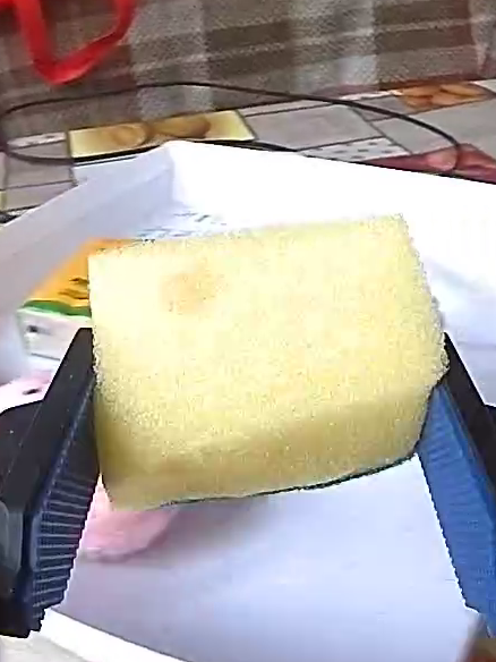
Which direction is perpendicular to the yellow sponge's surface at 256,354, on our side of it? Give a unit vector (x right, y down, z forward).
[-0.03, -0.34, -0.94]
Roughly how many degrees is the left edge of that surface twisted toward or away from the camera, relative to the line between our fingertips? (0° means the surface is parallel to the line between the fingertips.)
2 degrees away
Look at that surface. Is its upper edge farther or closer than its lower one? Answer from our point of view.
farther
